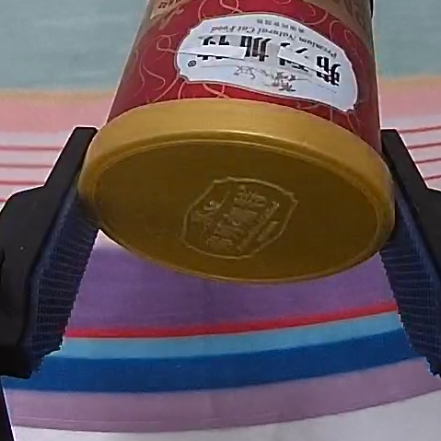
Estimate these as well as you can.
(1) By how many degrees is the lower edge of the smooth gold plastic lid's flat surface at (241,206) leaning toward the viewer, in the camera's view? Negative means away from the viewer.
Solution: -58
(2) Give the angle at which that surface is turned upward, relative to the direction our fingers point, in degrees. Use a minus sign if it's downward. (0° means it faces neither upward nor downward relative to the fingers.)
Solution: -22
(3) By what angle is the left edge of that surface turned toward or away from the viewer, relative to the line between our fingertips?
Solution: away by 7°
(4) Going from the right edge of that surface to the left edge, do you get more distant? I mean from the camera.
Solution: yes
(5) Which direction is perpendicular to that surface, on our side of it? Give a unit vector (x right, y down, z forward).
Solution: (-0.13, 0.86, -0.50)
